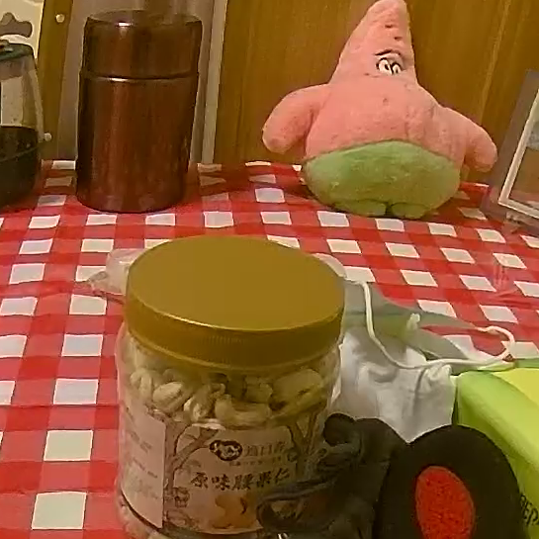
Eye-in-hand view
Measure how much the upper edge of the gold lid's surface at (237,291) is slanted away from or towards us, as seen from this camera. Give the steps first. Normal (right, down, forward): (0.11, -0.89, -0.45)
Result: Away by 61°.
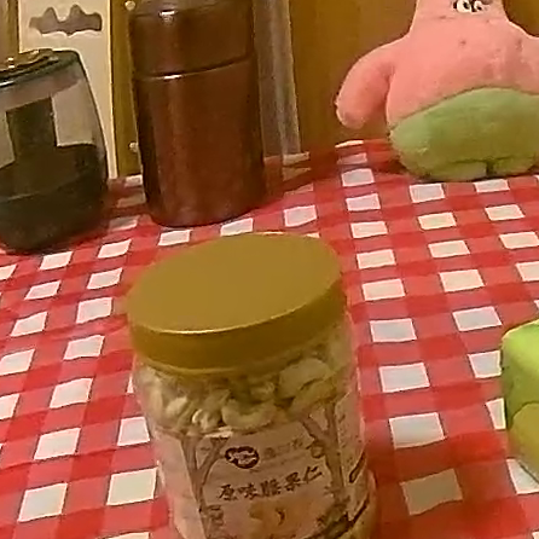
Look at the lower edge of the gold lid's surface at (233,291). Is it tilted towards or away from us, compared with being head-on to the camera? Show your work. Normal (right, down, forward): (-0.14, -0.89, -0.43)
Result: Towards.
